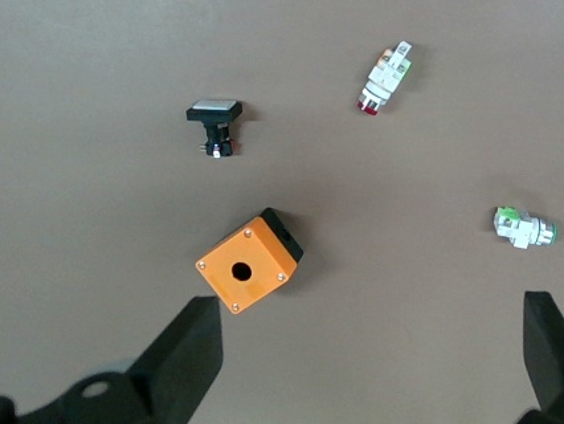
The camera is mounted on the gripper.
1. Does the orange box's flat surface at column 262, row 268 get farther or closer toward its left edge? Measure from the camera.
Farther
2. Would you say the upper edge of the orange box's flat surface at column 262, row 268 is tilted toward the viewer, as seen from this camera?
Yep
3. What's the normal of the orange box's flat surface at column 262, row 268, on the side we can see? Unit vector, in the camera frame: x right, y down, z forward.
(-0.32, 0.38, -0.87)
